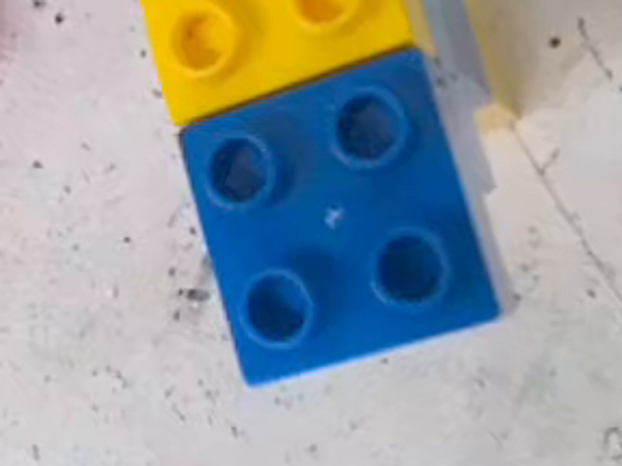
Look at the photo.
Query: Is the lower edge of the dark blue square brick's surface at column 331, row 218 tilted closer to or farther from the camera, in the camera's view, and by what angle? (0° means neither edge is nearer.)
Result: 1° closer
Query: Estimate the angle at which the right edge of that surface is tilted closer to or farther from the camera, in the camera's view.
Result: 10° closer
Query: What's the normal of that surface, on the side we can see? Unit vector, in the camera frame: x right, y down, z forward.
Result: x=-0.19, y=0.00, z=-0.98
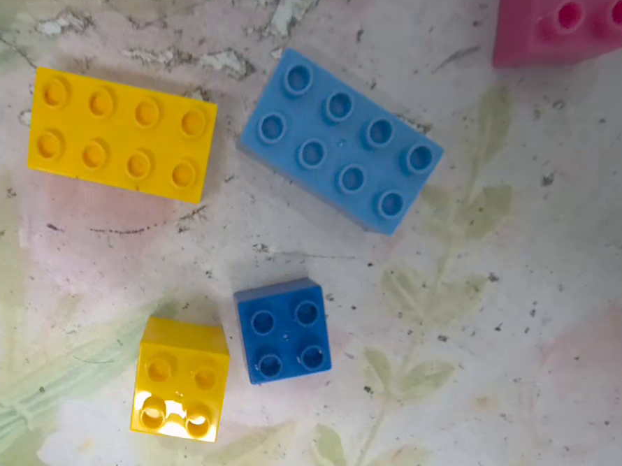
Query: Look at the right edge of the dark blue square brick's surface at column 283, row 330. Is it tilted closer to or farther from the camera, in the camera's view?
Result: farther
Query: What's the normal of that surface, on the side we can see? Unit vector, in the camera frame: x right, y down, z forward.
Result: x=0.27, y=0.04, z=-0.96
